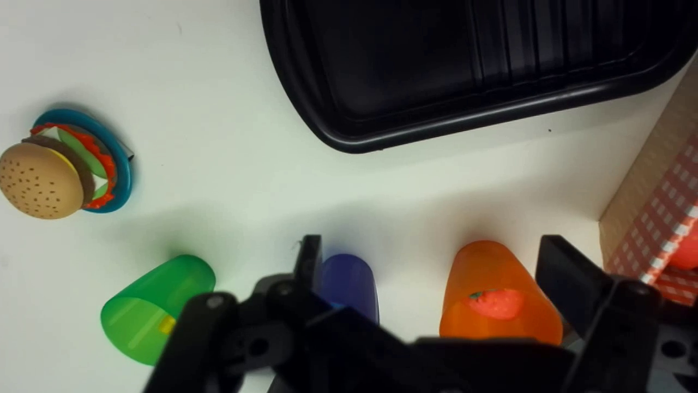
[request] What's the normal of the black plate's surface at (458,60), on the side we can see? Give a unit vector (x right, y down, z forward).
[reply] (-0.18, 0.44, -0.88)
